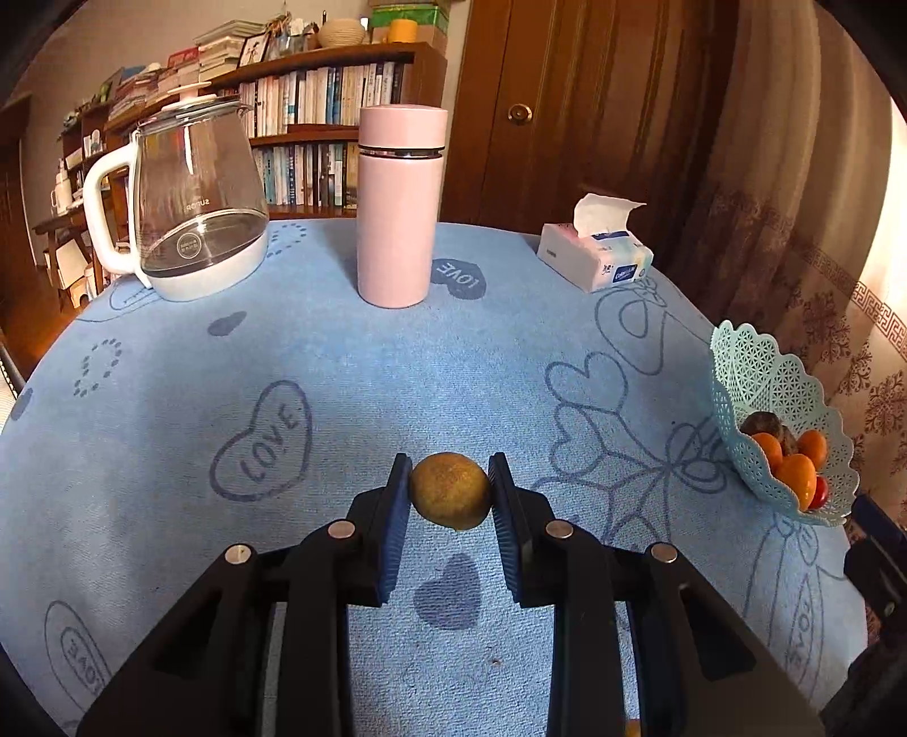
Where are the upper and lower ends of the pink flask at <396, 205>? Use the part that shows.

<404, 104> and <392, 308>

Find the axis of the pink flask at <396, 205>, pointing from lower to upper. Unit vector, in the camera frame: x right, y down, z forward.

(0.12, -0.71, -0.69)

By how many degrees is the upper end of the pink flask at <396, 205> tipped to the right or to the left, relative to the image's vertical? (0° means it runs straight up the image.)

right by 3 degrees

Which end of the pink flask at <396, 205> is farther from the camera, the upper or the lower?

lower

